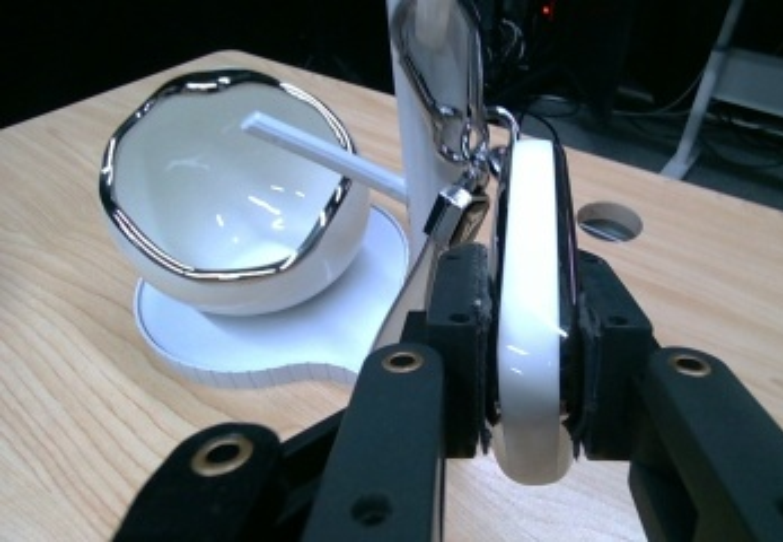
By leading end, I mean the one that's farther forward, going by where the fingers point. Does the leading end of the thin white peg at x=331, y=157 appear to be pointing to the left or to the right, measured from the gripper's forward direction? right
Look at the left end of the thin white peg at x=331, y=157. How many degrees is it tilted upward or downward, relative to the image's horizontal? 24 degrees up
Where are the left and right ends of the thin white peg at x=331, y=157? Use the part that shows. x=244, y=117 and x=409, y=192
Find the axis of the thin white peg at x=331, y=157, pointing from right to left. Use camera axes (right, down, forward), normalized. x=-0.89, y=-0.33, z=-0.31
